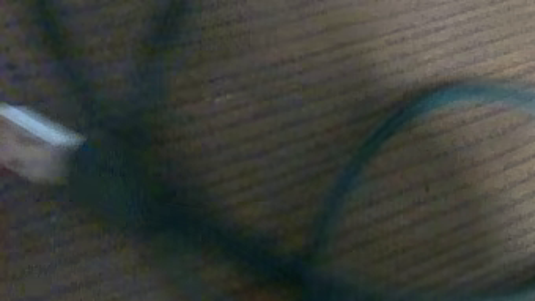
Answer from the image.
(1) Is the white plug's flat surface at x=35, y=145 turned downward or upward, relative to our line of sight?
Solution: up
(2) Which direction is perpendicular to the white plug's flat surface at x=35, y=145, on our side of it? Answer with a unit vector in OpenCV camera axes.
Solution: [-0.02, -0.22, -0.97]
